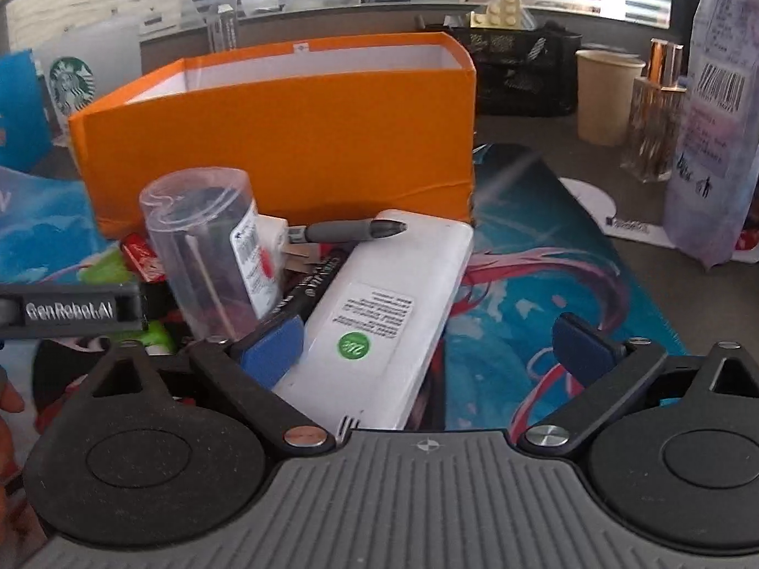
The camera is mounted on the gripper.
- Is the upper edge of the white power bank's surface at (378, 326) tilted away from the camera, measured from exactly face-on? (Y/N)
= Y
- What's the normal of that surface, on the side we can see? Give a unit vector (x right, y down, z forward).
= (-0.05, -0.66, -0.75)
